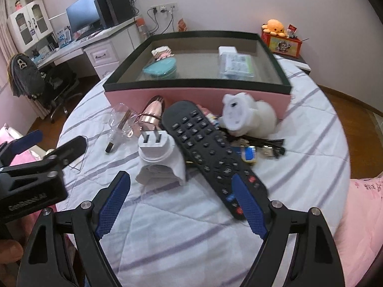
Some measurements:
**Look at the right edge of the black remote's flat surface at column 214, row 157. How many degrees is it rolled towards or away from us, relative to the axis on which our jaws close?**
7 degrees towards

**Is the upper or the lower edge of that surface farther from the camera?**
Upper

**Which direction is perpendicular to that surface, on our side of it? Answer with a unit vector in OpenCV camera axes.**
[-0.04, -0.32, -0.95]

